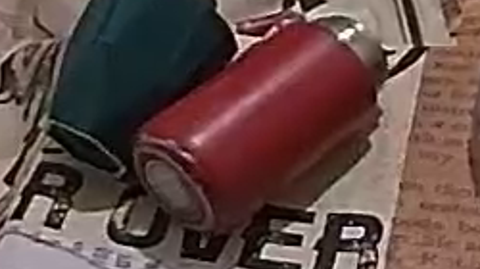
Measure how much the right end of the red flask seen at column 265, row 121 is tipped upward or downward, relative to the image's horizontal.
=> upward by 38°
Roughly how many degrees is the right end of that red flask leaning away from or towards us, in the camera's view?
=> away from us by 29°
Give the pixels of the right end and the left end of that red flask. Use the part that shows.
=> column 373, row 34 and column 157, row 203
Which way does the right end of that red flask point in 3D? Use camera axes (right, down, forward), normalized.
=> x=0.68, y=-0.57, z=0.46
